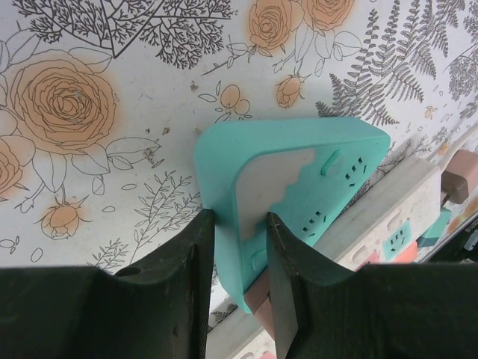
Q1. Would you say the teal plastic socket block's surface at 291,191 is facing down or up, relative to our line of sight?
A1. Down

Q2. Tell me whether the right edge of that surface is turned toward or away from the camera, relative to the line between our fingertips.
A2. Away

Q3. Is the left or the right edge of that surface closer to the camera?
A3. Left

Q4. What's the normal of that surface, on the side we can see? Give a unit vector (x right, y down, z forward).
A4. x=0.56, y=0.48, z=-0.67

